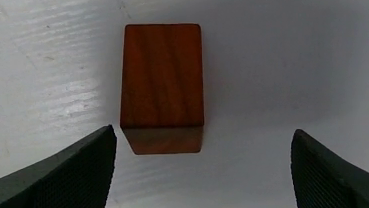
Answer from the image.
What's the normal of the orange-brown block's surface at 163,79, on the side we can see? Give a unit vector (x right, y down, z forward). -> [0.01, -0.32, -0.95]
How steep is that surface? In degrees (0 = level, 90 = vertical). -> 43°.
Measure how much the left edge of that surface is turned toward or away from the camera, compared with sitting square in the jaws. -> Toward the camera by 5°.
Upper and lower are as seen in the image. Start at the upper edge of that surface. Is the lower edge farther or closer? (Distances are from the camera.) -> Closer.
